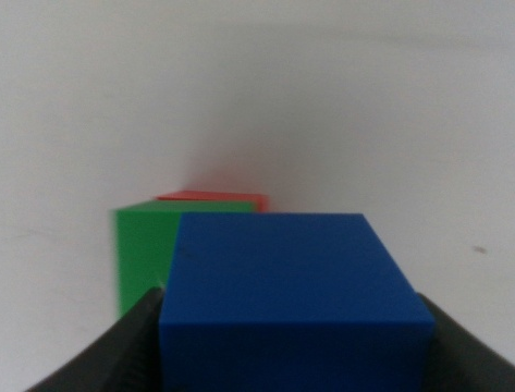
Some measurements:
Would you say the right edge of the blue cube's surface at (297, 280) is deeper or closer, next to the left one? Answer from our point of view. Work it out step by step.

Normal (right, down, forward): [0.09, -0.96, -0.28]
Result: deeper

